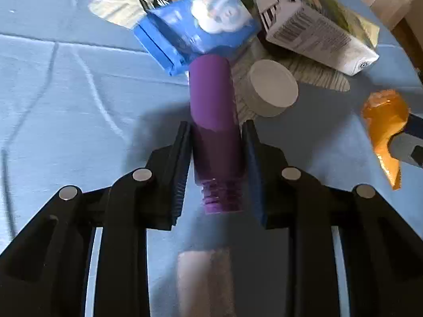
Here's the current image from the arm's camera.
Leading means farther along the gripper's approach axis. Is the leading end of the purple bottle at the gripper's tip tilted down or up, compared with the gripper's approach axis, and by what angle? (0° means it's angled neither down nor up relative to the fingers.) 45° up
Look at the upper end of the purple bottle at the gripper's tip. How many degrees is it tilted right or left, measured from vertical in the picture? 6° left
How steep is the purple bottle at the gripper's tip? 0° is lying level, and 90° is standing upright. 5°
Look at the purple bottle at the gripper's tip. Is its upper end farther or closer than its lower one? Farther
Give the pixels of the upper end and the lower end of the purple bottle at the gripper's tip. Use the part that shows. column 207, row 54 and column 223, row 212
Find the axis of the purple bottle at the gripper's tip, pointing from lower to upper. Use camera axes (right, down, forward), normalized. [-0.09, -0.98, 0.15]
